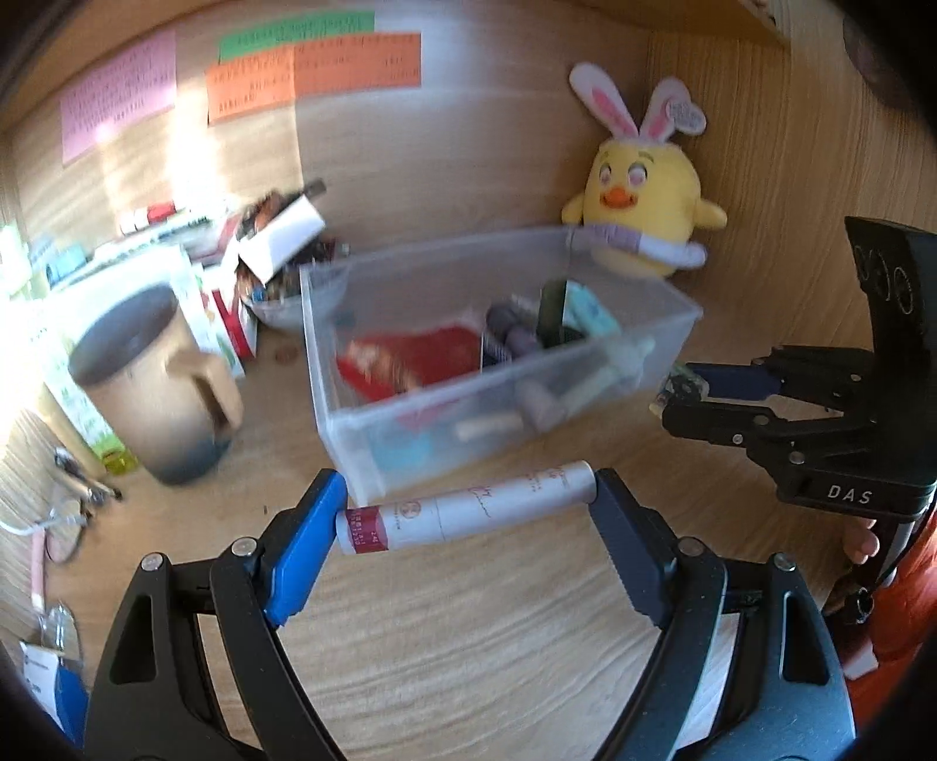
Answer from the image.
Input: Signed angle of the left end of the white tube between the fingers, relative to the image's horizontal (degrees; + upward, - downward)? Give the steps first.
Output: Ends: left (336, 536); right (595, 479)
Result: -12
